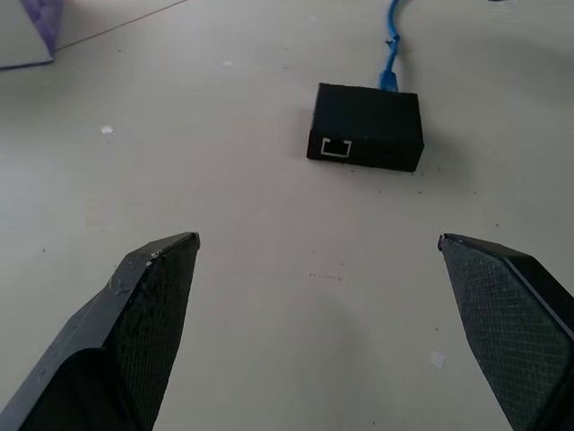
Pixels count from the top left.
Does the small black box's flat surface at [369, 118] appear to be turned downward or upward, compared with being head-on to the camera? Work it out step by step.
Normal (right, down, forward): [0.03, -0.59, -0.81]
Result: upward
